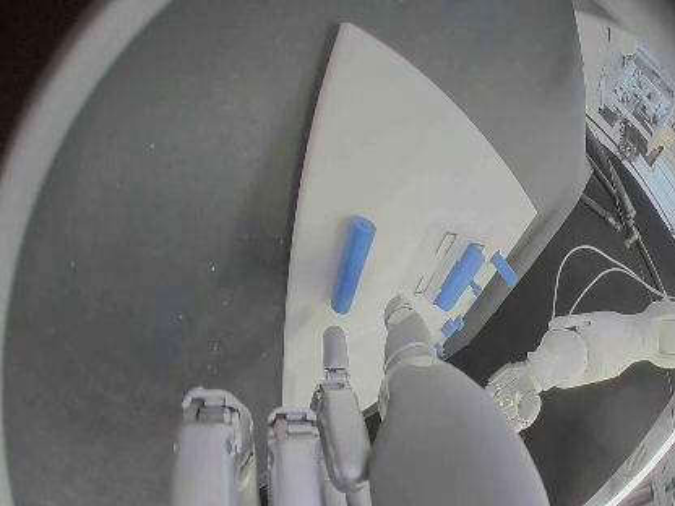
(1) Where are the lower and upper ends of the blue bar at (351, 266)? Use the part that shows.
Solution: (338, 312) and (365, 219)
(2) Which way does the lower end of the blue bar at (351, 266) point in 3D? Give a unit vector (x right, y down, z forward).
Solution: [-0.25, 0.84, 0.48]
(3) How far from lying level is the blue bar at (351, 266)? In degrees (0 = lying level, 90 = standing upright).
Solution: 1°
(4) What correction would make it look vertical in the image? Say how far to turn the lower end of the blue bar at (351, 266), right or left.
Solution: turn it right by 16°
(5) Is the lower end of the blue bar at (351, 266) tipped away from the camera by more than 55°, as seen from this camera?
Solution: no
